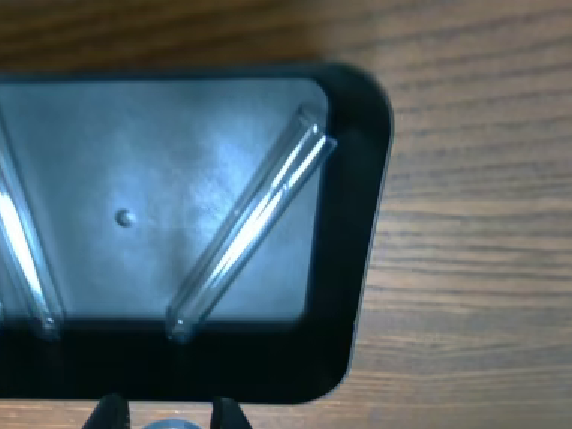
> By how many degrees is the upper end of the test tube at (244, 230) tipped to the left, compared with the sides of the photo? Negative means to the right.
-36
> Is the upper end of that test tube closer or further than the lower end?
Closer
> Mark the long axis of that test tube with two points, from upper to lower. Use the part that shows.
(328, 116) and (167, 336)
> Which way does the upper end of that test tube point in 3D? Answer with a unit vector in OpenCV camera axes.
[0.58, -0.78, -0.21]
